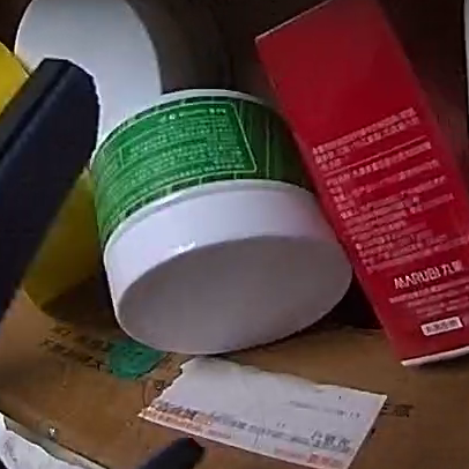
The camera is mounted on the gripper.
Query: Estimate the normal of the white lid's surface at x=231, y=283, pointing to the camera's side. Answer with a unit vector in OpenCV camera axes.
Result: [0.18, 0.79, -0.58]
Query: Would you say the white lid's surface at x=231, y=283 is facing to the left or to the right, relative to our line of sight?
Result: Right
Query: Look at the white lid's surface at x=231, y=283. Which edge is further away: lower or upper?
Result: Lower
